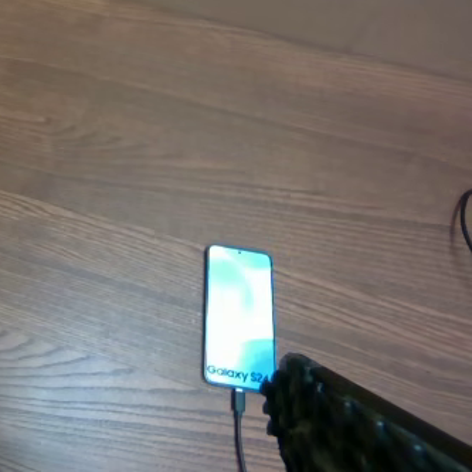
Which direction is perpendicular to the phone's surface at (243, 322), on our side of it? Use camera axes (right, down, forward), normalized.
[0.39, -0.37, -0.84]
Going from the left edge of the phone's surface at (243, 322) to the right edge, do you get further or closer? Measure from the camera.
further
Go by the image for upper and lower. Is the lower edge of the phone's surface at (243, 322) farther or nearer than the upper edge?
nearer
